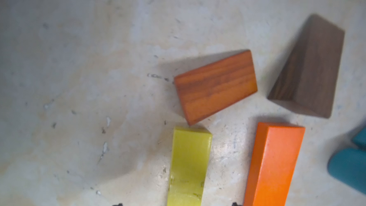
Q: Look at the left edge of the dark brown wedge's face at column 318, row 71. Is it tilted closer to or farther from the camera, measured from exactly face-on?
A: Closer
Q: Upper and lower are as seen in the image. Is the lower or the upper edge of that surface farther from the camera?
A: Upper
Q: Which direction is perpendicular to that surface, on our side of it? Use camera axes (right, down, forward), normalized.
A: x=0.18, y=-0.21, z=-0.96
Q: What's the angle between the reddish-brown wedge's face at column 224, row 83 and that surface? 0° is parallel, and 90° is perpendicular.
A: 12 degrees
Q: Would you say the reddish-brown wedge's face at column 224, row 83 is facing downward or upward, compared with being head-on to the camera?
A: Up
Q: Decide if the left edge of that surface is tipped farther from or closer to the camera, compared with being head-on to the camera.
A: Closer
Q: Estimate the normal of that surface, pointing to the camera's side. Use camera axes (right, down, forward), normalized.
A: x=0.34, y=-0.09, z=-0.94
